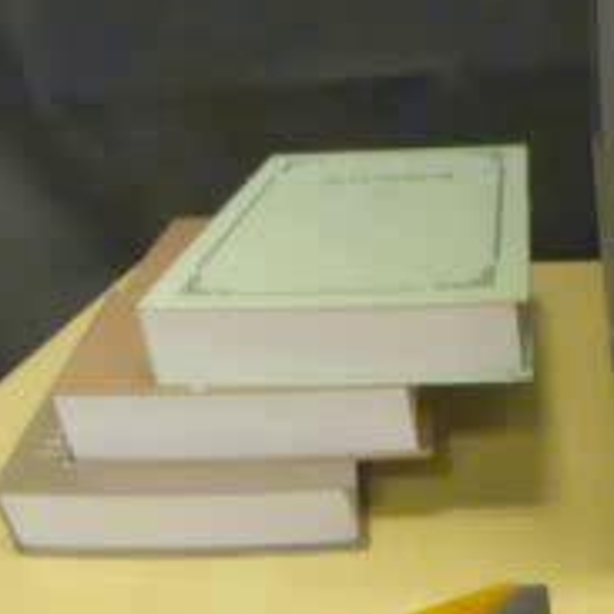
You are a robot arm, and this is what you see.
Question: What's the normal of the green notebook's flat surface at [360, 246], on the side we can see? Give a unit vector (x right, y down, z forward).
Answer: x=-0.11, y=-0.91, z=-0.41

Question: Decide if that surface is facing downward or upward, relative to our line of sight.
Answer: Up

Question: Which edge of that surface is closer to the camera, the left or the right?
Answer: Right

